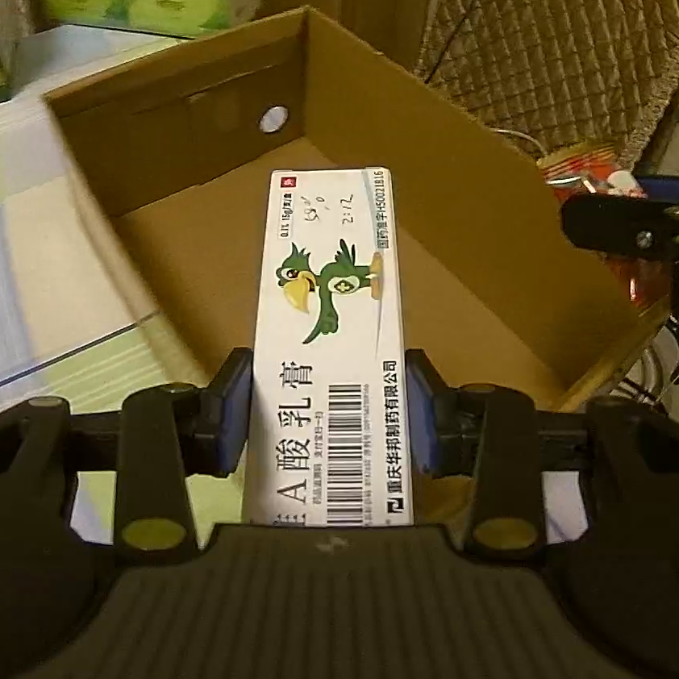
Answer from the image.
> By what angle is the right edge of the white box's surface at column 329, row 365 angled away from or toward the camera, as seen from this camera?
Toward the camera by 4 degrees
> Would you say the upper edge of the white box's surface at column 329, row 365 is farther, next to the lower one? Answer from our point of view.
Yes
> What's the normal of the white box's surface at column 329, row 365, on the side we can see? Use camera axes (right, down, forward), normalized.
(-0.05, -0.49, -0.87)
